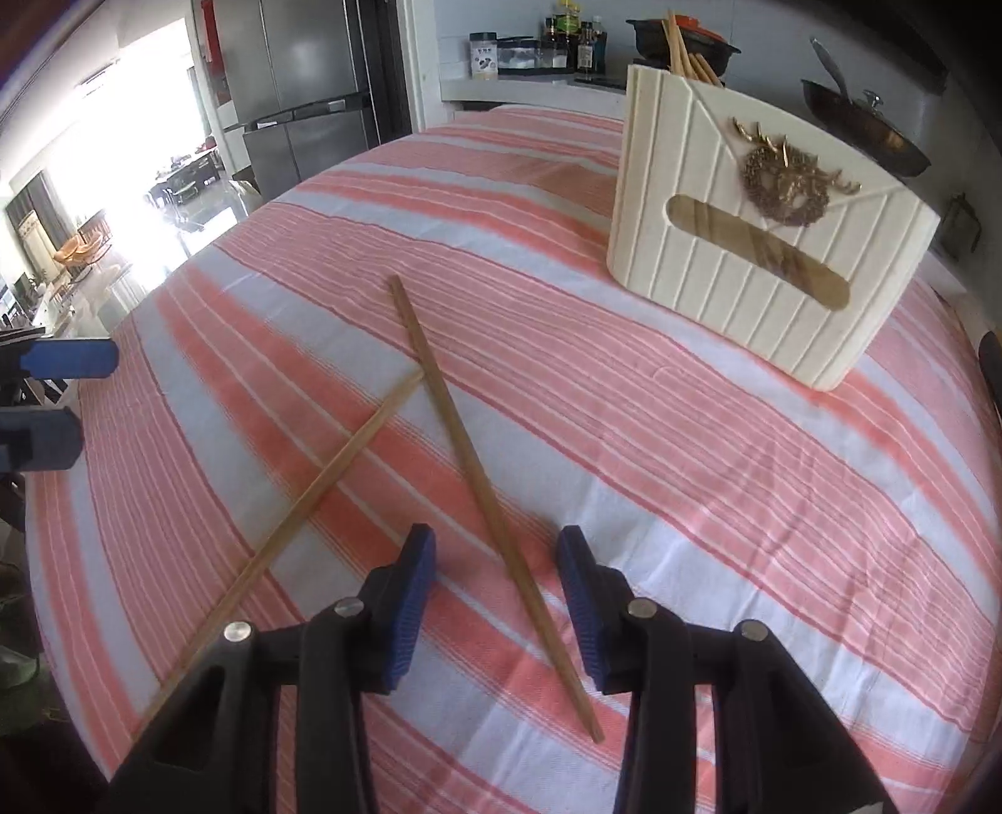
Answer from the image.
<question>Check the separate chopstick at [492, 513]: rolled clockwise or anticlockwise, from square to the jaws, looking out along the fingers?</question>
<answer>anticlockwise</answer>
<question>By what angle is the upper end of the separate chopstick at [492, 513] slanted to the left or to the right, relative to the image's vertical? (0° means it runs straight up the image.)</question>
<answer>24 degrees to the left</answer>
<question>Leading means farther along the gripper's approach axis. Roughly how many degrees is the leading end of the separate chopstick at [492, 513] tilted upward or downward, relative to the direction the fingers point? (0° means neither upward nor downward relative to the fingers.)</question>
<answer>42 degrees upward</answer>
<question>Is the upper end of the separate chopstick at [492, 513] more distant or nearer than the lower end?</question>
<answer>more distant</answer>
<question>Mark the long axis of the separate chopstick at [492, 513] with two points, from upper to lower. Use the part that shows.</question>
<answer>[393, 276] and [600, 742]</answer>
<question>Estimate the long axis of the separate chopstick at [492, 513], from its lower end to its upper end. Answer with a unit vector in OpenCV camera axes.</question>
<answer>x=-0.39, y=-0.74, z=0.54</answer>
